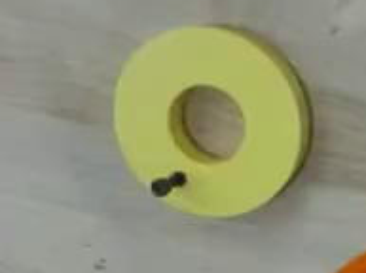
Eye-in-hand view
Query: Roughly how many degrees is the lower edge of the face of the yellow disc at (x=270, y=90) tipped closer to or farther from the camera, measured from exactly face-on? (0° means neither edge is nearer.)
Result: 8° farther from the camera
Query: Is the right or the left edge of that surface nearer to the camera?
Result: the right edge
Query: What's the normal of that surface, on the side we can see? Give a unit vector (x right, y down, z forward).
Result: x=-0.42, y=0.19, z=-0.89
